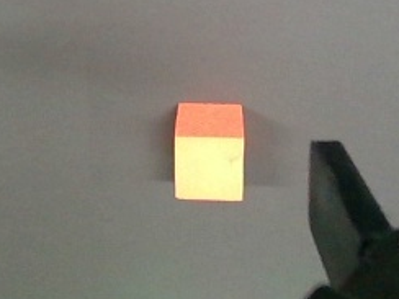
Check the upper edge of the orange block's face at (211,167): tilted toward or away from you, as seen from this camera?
toward me
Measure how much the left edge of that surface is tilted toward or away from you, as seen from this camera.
toward me by 2 degrees
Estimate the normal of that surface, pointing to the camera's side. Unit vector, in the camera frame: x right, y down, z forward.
[0.01, 0.51, -0.86]
